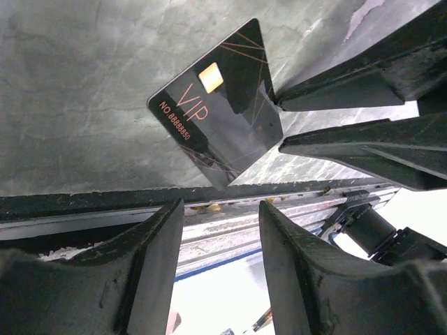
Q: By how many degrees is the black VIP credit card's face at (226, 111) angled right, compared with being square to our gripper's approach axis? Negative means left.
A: 34
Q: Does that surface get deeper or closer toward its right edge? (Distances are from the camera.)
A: Deeper.
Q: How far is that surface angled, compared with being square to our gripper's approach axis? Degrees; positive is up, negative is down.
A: -1
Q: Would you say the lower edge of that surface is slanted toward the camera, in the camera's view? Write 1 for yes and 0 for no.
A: 0
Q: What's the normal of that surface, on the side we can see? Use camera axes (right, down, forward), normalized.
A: [0.56, 0.64, -0.53]
